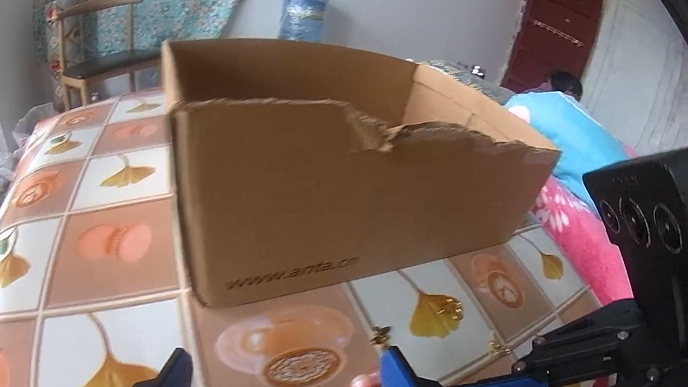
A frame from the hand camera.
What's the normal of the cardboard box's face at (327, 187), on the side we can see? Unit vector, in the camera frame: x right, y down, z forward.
x=0.44, y=0.60, z=-0.66
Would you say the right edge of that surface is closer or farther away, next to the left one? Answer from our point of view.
Farther away.
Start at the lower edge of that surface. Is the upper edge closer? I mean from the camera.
Yes.
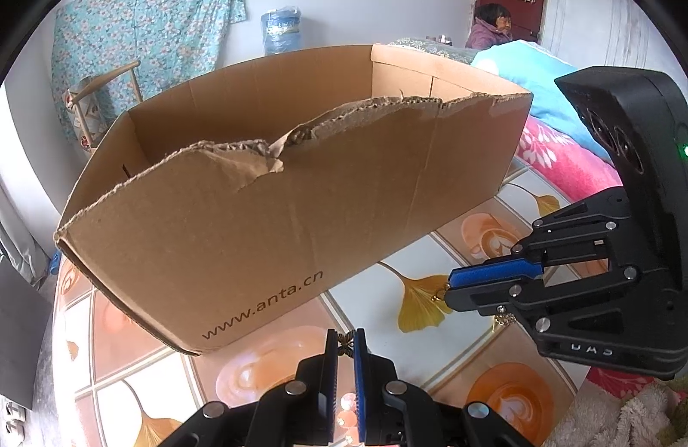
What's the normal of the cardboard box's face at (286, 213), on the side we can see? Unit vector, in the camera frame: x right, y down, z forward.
x=0.55, y=0.60, z=-0.58
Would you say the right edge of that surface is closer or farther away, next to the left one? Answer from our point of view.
Farther away.
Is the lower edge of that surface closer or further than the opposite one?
Further.
